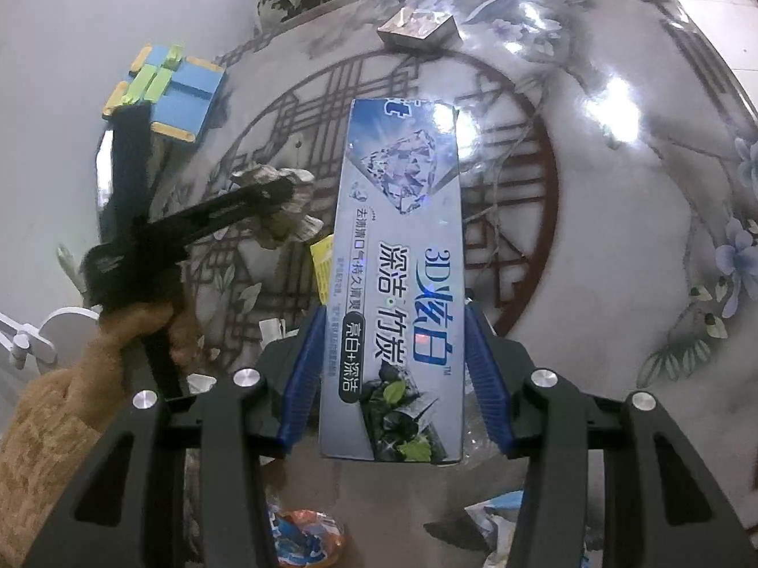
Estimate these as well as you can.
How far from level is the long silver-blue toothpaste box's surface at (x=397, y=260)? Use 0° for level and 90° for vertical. 24°
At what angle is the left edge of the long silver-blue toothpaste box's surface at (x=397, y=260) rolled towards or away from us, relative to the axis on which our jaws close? 0°
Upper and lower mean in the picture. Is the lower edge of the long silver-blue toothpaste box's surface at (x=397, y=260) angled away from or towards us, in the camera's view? towards
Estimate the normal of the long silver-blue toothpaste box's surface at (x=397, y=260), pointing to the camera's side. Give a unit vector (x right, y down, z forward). (-0.03, -0.26, -0.97)
